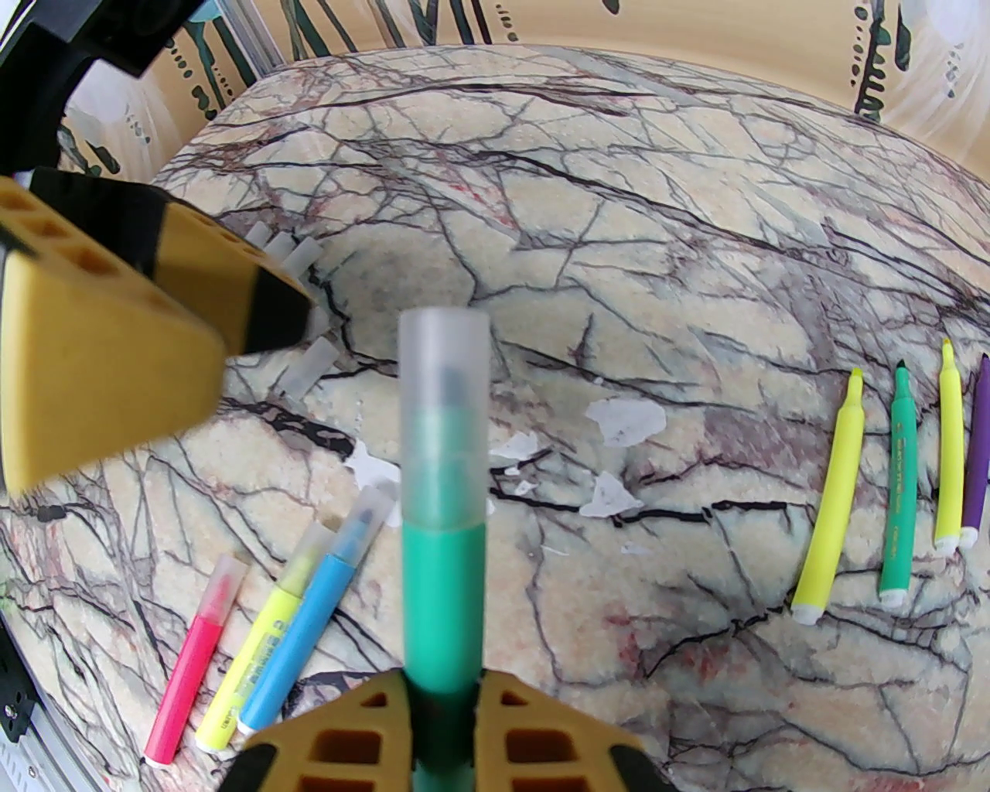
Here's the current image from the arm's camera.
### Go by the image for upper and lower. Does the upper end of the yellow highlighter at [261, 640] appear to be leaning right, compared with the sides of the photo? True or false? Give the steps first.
Ends: upper [323, 525]; lower [204, 751]
Result: true

